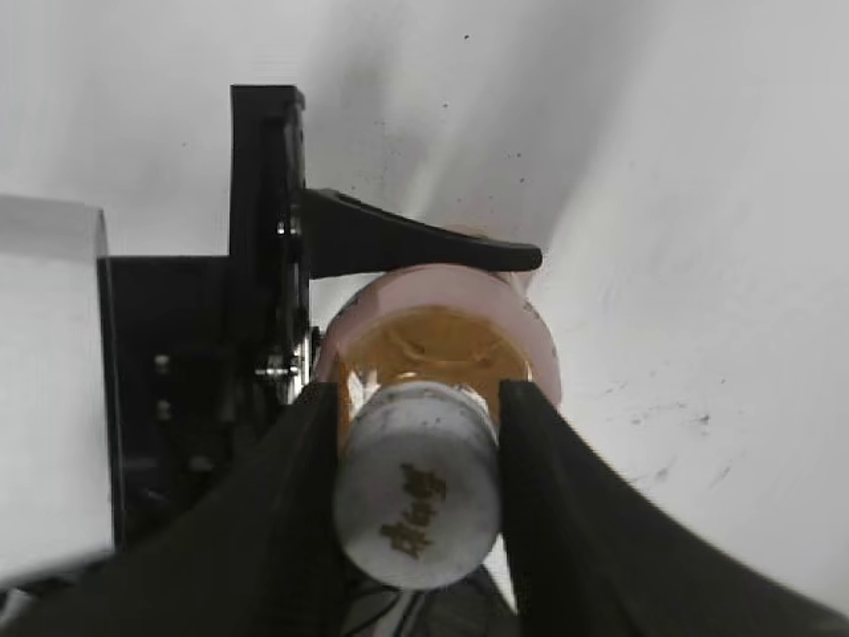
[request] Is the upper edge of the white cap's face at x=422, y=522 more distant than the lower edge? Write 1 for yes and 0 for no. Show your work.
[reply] Normal (right, down, forward): (-0.06, 0.13, -0.99)
Result: 0
